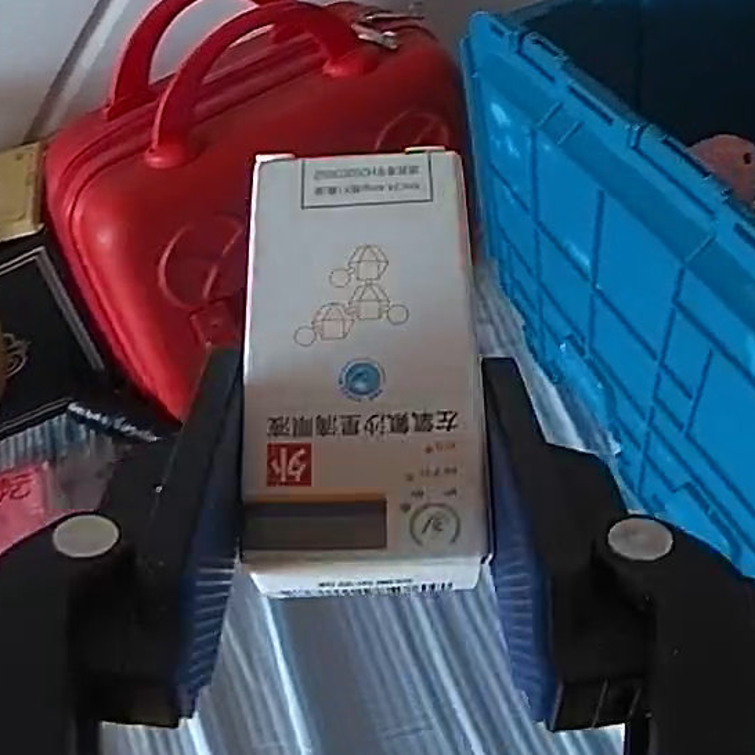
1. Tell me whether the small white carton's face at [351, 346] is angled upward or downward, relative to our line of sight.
Upward
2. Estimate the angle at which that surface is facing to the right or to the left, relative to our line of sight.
To the left by 5 degrees
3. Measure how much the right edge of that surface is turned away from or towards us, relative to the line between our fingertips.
Towards us by 5 degrees
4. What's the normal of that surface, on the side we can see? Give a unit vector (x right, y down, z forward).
(-0.06, -0.34, -0.94)
